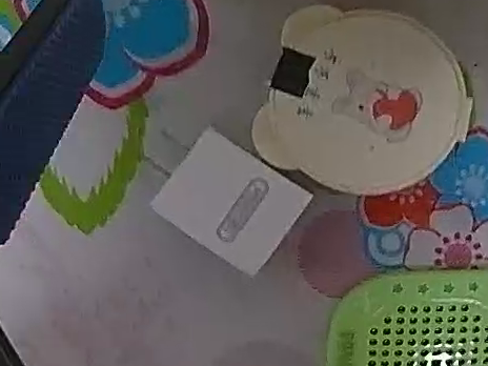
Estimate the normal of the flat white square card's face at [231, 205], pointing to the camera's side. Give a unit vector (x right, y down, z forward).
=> x=-0.12, y=-0.01, z=-0.99
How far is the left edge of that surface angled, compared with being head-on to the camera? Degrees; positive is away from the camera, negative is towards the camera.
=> 8
